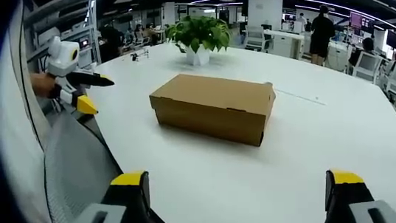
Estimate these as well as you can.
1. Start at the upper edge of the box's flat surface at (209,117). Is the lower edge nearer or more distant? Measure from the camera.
More distant
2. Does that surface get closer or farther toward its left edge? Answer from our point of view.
Farther
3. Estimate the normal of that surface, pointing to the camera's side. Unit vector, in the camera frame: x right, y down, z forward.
x=-0.45, y=0.56, z=-0.70
